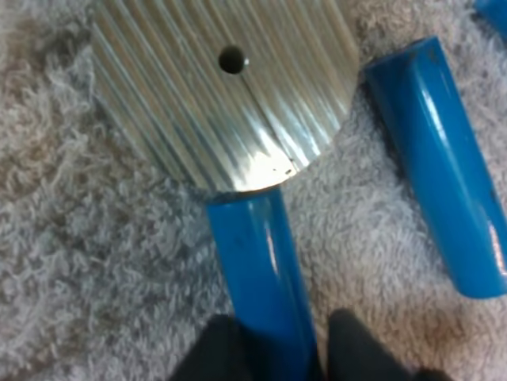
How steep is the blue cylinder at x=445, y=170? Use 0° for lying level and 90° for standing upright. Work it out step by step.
Ends: lower x=491, y=297; upper x=401, y=48
Axis, upper to lower (right, down, forward): (0.40, 0.90, 0.17)
Up: (0.18, 0.10, -0.98)
Result: 0 deg
